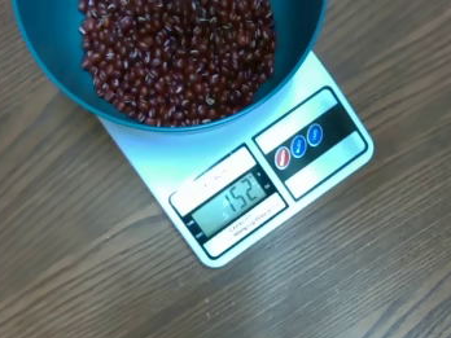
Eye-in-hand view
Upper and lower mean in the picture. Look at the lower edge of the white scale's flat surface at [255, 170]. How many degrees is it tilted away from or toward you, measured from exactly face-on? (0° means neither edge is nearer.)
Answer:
toward by 6 degrees
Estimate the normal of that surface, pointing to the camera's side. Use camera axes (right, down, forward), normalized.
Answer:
[0.05, -0.10, -0.99]
